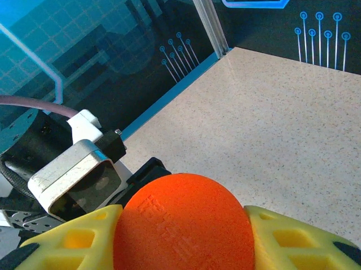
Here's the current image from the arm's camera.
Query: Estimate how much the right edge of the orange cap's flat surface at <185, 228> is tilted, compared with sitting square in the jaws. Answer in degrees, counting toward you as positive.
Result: 1
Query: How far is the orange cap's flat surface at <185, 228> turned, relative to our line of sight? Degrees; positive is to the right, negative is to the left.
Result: -1
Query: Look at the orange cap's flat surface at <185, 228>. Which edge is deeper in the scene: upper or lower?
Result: upper
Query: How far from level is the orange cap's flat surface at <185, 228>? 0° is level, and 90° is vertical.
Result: 27 deg
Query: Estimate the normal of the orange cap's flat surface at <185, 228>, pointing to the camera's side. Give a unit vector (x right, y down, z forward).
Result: [-0.04, -0.56, -0.83]
